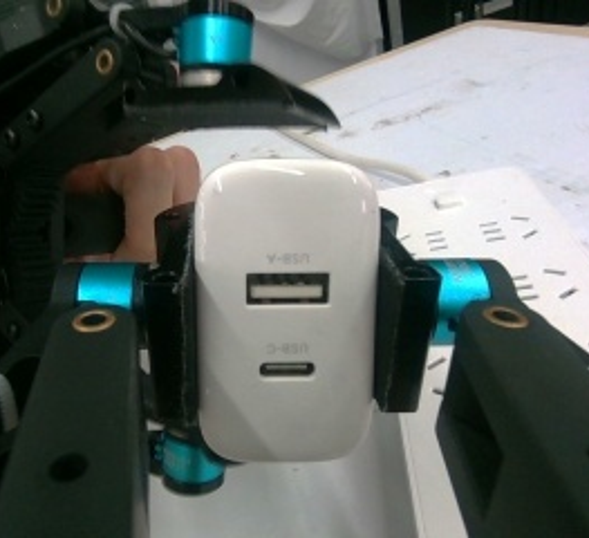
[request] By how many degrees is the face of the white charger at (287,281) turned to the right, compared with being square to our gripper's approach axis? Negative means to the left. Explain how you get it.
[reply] Normal (right, down, forward): (0.09, 0.12, -0.99)
Fingers: (-0.12, -0.31, 0.94)
Result: -2
